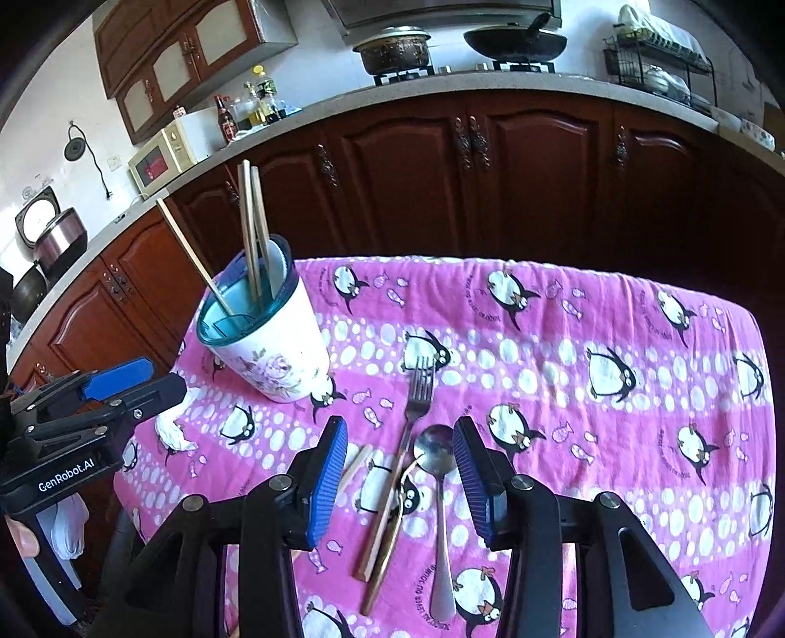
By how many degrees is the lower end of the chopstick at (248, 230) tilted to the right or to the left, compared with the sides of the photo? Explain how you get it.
Ends: lower (258, 301); upper (243, 160)
Result: Right by 6°
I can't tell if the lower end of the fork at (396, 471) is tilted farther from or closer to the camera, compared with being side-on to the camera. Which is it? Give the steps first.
Ends: lower (360, 580); upper (429, 358)
Axis, upper to lower (right, down, forward): x=-0.28, y=0.68, z=-0.68
Result: Closer
